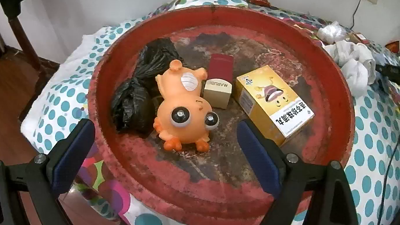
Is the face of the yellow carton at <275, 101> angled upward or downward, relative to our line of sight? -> upward
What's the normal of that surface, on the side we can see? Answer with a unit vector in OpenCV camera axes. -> [0.04, -0.56, -0.82]
